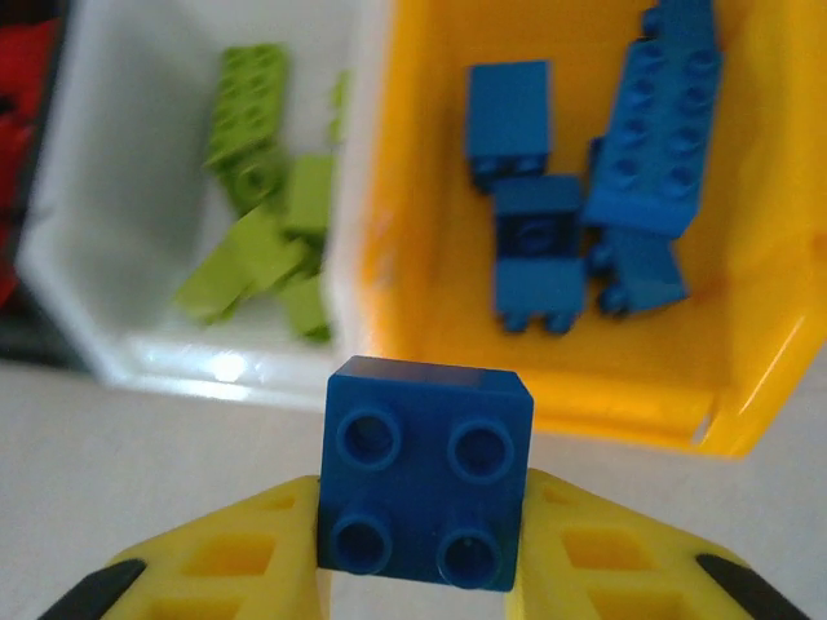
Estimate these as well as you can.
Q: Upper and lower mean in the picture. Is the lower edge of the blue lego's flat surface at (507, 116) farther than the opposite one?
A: No.
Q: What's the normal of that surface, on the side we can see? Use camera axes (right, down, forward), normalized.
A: (-0.17, -0.18, -0.97)
